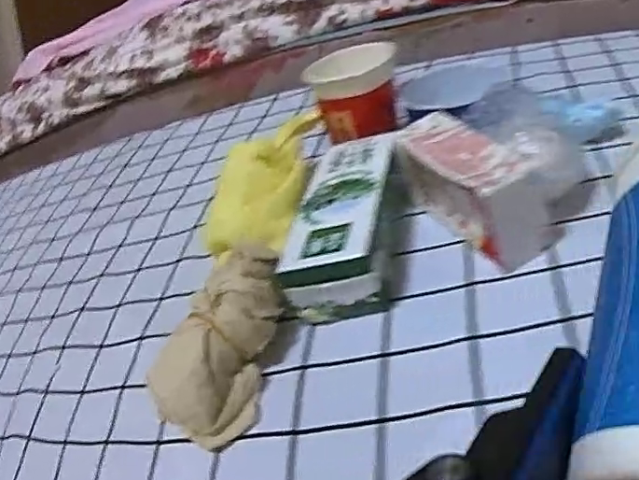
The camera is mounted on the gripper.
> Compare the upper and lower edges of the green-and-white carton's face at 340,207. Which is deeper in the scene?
Upper.
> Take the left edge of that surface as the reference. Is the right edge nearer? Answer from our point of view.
Yes.
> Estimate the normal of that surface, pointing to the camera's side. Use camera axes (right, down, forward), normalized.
[-0.37, -0.77, -0.52]
